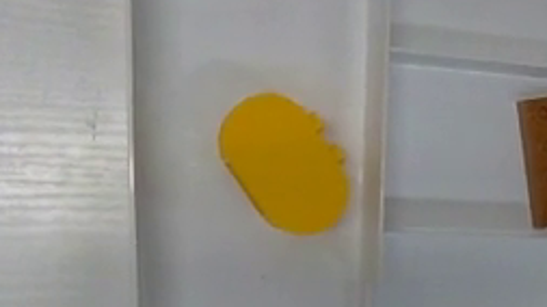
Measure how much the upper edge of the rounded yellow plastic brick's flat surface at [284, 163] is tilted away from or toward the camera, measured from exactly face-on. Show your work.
Normal (right, down, forward): (0.10, -0.05, -0.99)
Result: 2 degrees away
